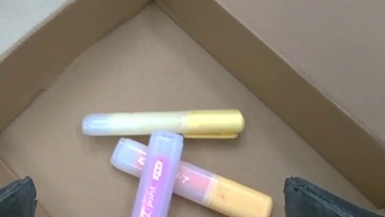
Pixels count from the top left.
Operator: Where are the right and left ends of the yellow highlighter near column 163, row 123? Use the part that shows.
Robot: column 243, row 124 and column 82, row 123
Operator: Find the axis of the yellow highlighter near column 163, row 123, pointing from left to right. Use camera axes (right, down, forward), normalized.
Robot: [1.00, 0.00, -0.02]
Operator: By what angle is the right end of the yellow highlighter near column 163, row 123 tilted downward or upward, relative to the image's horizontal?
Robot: 0°.
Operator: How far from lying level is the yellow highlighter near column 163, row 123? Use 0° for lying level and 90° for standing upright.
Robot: 2°.
